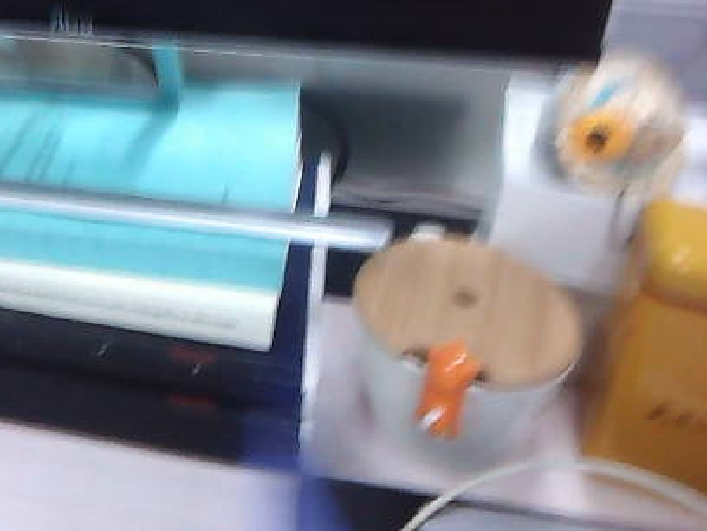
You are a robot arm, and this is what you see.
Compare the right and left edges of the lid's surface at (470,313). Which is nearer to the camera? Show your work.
Normal (right, down, forward): [0.15, -0.76, -0.63]
Result: left
